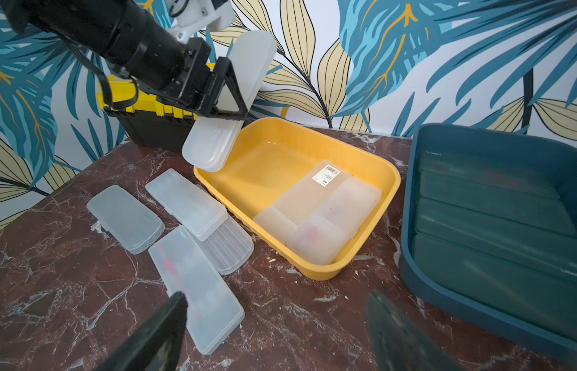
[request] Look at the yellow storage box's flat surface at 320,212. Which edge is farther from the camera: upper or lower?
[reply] Upper
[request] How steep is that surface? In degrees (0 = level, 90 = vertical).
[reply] 1°
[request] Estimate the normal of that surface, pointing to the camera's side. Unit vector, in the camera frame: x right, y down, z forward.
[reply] x=-0.06, y=-0.68, z=-0.73
